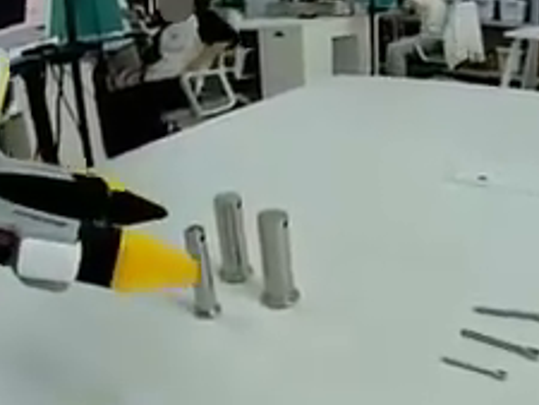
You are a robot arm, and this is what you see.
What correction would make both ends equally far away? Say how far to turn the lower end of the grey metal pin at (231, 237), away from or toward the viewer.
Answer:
Turn it 26° toward the viewer.
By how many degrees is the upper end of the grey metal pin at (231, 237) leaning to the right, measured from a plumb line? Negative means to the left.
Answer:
0
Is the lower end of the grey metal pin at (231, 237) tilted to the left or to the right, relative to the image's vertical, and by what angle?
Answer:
7° right.
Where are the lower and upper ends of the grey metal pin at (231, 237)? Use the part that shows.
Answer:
(237, 282) and (226, 192)
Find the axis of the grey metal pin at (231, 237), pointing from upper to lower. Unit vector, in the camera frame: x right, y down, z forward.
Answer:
(0.07, 0.92, 0.37)
